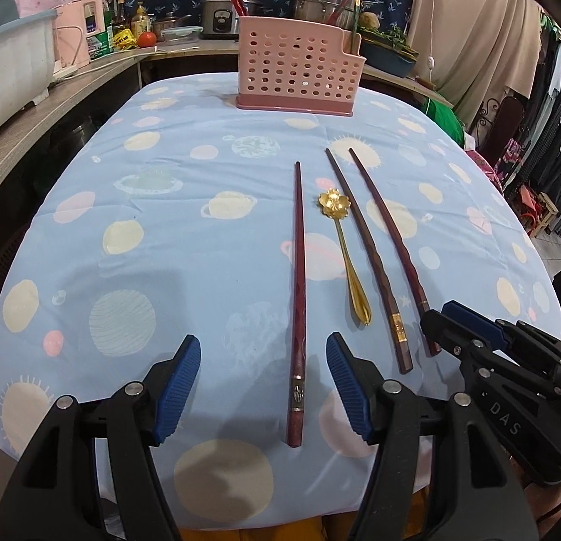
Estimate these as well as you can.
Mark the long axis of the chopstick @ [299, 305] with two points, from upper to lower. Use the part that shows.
[297, 161] and [293, 447]
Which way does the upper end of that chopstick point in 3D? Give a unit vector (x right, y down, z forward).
x=0.04, y=-0.83, z=0.56
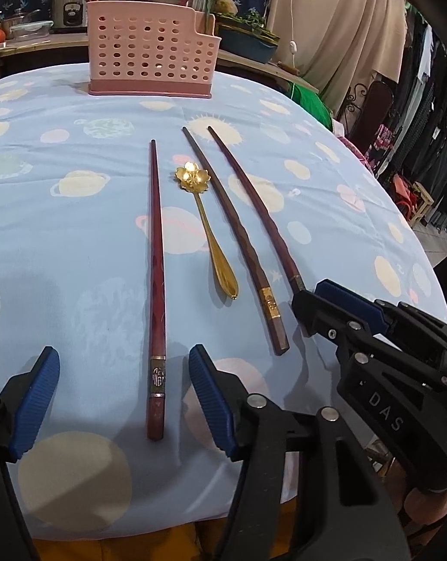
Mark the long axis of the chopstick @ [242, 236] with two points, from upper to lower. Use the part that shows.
[183, 127] and [283, 353]
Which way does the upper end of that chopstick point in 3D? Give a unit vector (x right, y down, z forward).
x=-0.28, y=-0.85, z=0.45
